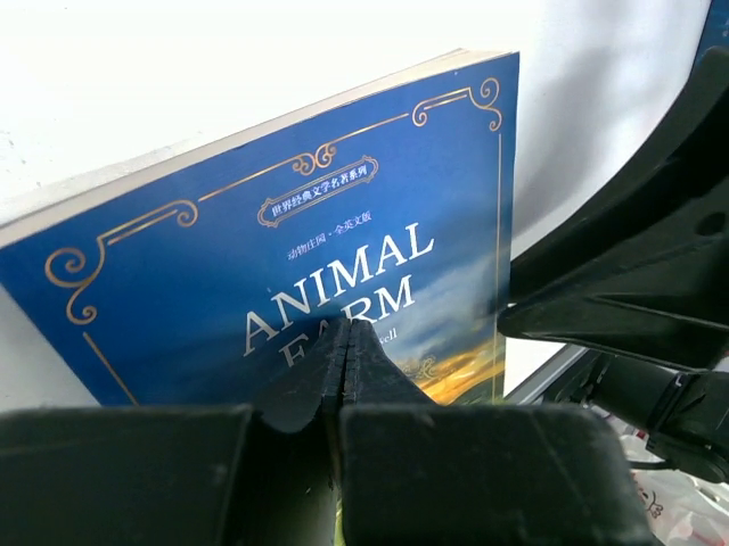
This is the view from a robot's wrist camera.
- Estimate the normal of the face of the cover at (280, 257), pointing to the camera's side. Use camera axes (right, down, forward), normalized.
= [0.55, 0.45, -0.71]
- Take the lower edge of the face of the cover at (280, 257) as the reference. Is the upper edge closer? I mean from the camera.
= yes
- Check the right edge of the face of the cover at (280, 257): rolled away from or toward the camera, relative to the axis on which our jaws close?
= away from the camera
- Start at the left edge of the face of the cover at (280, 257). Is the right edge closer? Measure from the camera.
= no
